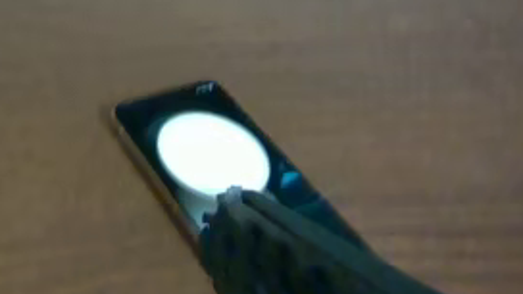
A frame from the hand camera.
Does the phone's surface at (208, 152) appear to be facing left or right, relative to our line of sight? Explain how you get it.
Normal (right, down, forward): x=0.30, y=-0.63, z=-0.71
Result: right
